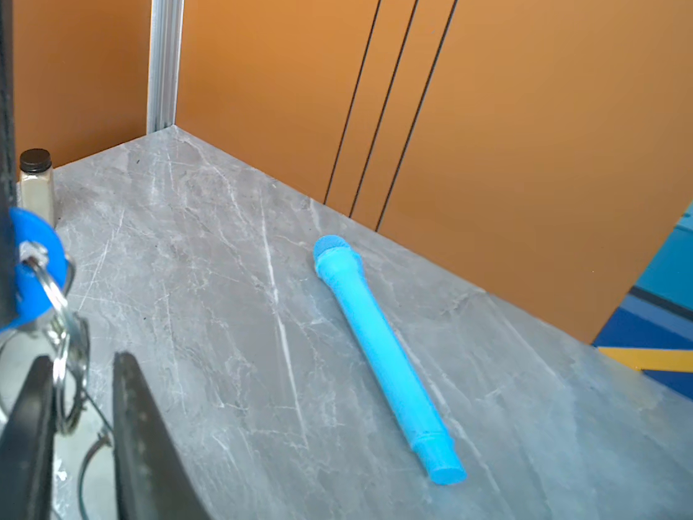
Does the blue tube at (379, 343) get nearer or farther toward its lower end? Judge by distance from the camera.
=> nearer
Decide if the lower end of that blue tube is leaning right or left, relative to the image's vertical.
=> right
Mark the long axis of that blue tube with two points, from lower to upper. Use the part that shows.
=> (452, 484) and (324, 236)
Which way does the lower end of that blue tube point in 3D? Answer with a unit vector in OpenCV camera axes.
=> [0.32, 0.70, -0.63]
